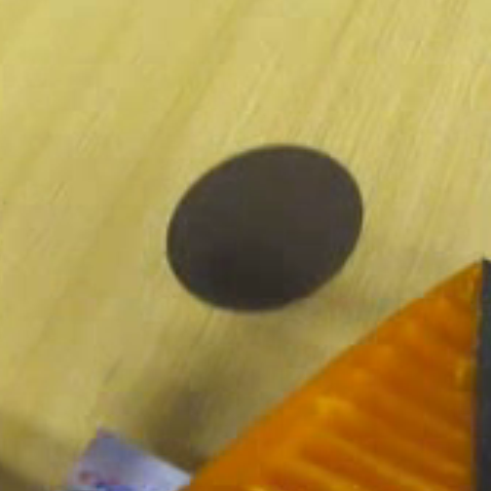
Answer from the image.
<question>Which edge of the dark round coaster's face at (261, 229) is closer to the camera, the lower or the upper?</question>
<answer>The lower edge</answer>
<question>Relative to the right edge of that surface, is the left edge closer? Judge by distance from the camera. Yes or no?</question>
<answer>No</answer>
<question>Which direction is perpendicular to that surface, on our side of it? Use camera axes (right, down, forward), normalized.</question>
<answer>x=-0.44, y=-0.45, z=-0.78</answer>
